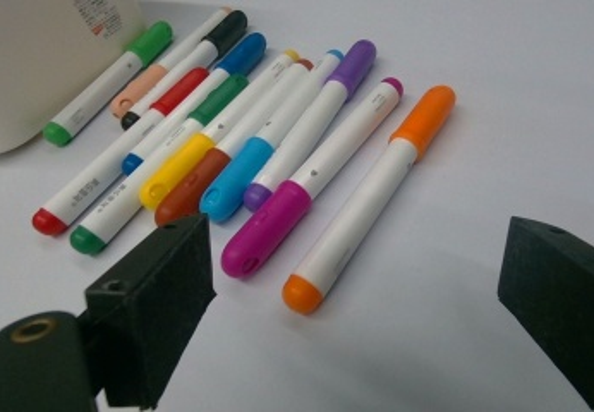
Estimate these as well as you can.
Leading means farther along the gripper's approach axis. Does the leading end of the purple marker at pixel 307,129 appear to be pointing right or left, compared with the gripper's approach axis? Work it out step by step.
Ends: upper 372,44; lower 248,208
Axis, lower to upper (right, down, forward): x=0.49, y=-0.74, z=0.46
Fingers: x=0.05, y=-0.31, z=0.95
Result: right
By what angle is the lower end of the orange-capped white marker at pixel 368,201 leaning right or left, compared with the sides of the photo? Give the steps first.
Ends: lower 291,308; upper 449,87
Result: 36 degrees left
